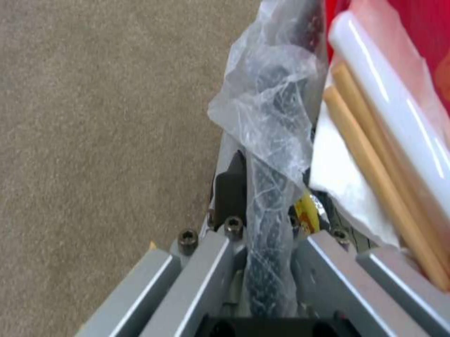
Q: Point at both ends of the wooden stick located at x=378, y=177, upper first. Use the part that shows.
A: x=326, y=88 and x=445, y=291
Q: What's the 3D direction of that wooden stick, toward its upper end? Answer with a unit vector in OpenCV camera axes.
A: (-0.61, -0.79, 0.02)
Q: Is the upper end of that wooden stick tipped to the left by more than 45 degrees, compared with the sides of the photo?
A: nope
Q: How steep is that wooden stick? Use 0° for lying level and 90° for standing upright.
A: 0 degrees
